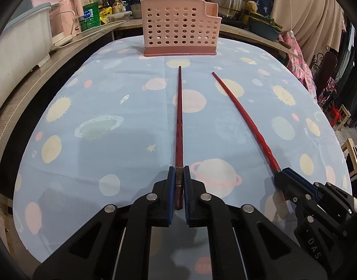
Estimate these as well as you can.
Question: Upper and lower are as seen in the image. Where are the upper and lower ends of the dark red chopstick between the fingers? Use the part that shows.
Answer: (179, 66) and (178, 209)

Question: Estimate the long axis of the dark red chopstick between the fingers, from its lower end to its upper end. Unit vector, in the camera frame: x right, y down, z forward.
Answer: x=0.01, y=-0.83, z=0.56

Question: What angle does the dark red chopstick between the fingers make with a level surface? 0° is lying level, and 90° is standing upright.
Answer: 1°

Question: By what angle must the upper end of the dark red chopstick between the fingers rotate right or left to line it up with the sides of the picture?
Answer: 0°

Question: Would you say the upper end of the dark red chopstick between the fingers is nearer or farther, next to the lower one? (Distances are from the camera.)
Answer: farther

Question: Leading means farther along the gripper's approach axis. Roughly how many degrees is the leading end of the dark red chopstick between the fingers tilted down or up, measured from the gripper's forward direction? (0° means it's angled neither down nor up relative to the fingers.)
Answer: 38° up

